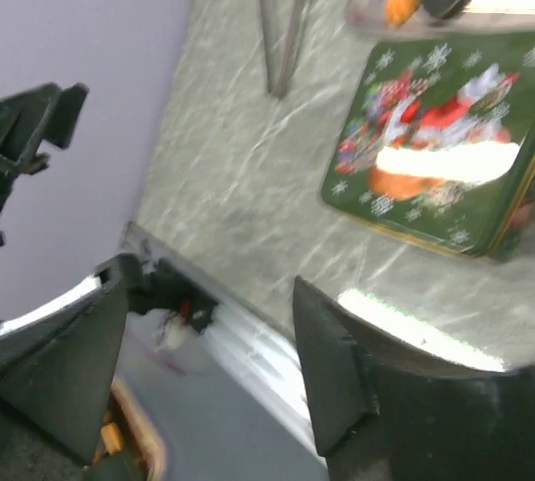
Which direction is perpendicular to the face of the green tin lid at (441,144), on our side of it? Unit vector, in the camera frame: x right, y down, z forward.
(-0.73, -0.12, -0.67)

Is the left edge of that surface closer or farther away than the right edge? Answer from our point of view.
farther away

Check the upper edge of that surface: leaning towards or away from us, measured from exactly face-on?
away

